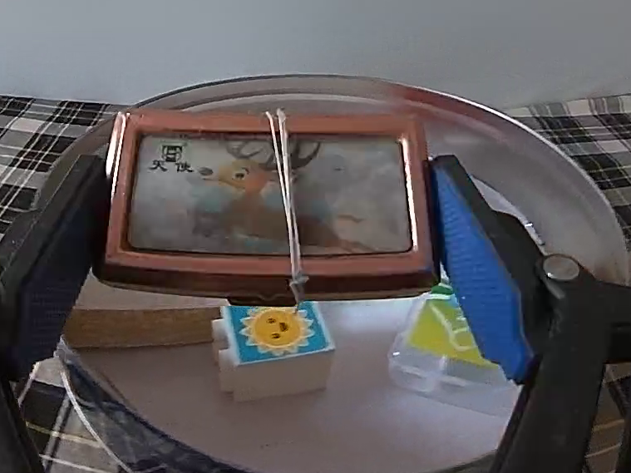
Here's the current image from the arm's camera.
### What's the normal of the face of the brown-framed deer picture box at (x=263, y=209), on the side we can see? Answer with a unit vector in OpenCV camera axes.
[0.08, -0.31, -0.95]

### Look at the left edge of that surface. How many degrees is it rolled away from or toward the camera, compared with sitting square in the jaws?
1° away

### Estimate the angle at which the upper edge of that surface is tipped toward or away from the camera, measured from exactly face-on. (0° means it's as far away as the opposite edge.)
21° away

